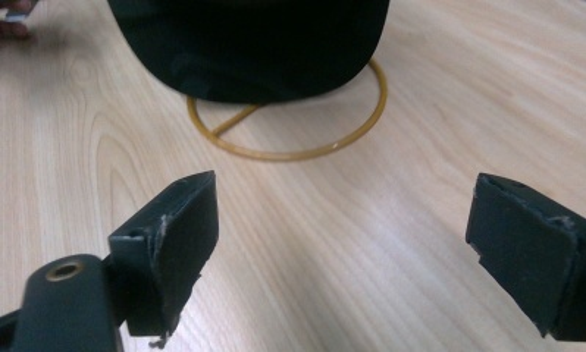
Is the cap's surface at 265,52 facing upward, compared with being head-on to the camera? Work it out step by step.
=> Normal (right, down, forward): x=0.15, y=0.66, z=-0.74
Result: no
